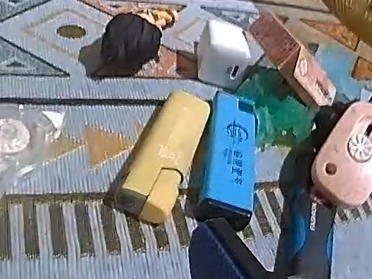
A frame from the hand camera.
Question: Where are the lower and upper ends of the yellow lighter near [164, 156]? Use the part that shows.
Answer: [138, 218] and [188, 93]

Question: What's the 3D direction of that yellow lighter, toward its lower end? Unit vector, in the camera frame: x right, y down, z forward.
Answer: (-0.21, 0.61, -0.77)

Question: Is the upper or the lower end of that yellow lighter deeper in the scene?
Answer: upper

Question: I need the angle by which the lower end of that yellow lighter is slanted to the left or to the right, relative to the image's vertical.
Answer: left by 22°

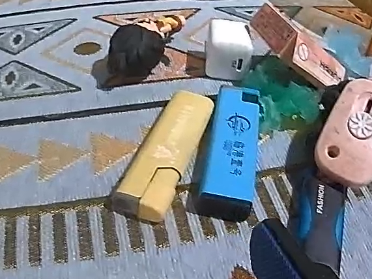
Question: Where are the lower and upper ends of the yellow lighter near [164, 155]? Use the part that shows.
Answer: [134, 220] and [193, 90]

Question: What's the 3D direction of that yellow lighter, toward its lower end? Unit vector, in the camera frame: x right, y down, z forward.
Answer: (-0.27, 0.66, -0.70)

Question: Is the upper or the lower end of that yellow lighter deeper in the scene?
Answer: upper

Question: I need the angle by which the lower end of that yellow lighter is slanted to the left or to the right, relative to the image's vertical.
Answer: left by 25°

